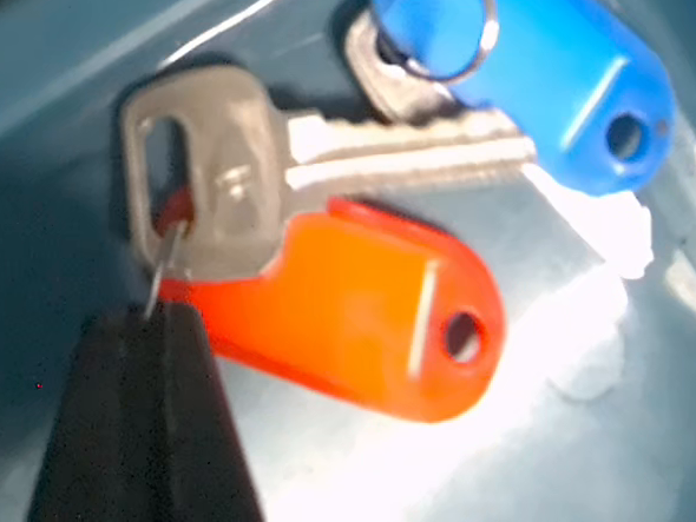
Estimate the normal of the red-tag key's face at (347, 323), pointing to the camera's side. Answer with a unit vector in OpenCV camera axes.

x=0.27, y=0.38, z=-0.89

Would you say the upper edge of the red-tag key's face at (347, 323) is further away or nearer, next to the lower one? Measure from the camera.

nearer

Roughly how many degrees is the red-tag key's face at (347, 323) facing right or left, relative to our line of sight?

right by 17°

